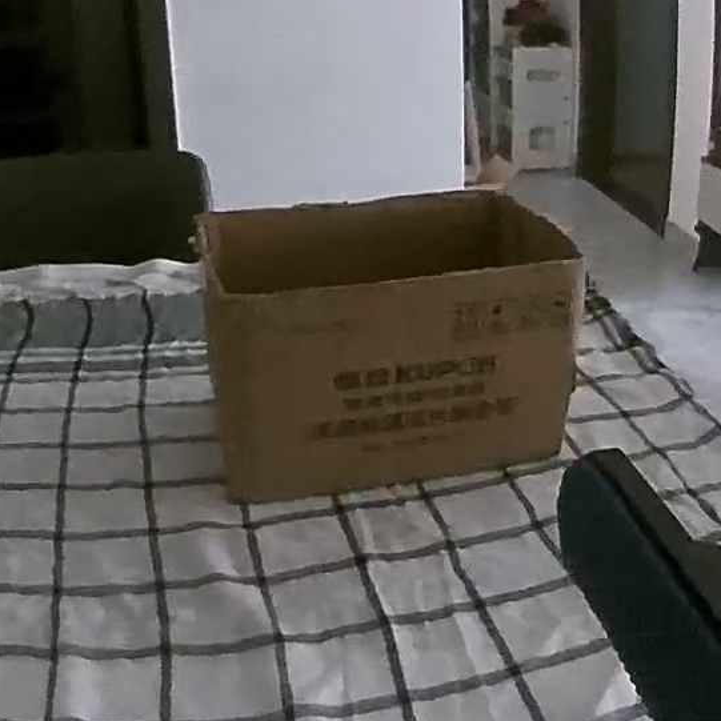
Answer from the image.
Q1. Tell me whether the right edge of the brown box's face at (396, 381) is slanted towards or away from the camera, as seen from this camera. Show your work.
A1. Normal (right, down, forward): x=0.22, y=0.50, z=-0.84
Result: Away

